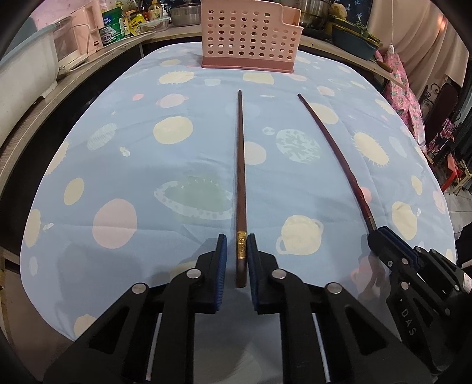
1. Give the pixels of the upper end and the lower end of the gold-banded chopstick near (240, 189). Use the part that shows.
(239, 89) and (241, 288)
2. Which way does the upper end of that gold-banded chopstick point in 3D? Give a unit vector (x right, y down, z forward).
(0.01, -0.86, 0.51)
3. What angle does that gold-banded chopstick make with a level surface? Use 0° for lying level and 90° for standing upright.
1°.
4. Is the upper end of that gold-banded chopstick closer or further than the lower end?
Further.
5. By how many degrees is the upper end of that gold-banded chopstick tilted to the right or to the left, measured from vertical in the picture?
Left by 1°.
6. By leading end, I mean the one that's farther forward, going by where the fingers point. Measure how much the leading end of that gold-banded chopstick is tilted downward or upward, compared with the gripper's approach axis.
Up by 44°.
